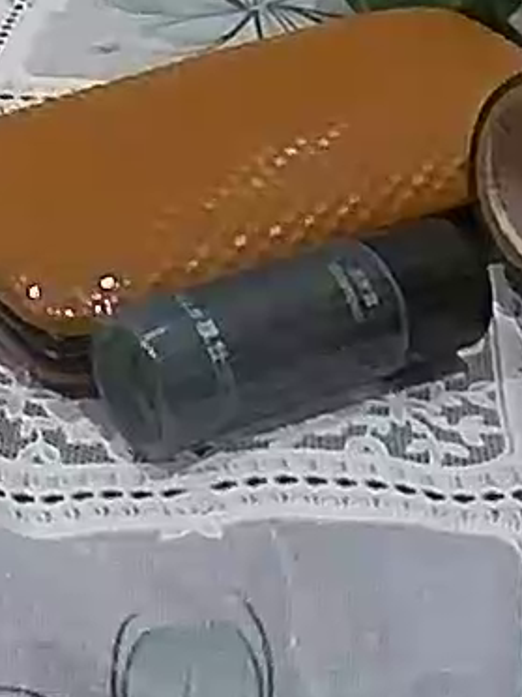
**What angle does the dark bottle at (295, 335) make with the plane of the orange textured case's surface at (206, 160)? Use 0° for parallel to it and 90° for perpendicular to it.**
2 deg

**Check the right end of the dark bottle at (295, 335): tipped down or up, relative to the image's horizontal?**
up

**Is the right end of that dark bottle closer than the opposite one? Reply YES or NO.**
NO

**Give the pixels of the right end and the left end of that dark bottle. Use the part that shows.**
(490, 275) and (104, 407)

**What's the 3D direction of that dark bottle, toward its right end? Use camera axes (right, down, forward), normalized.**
(0.86, -0.32, 0.41)

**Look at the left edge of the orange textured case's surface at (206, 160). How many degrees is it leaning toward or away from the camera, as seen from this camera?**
4 deg toward

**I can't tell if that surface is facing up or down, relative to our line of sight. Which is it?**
up

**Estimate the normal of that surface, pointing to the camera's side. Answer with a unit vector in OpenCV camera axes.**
(0.07, -0.74, -0.66)

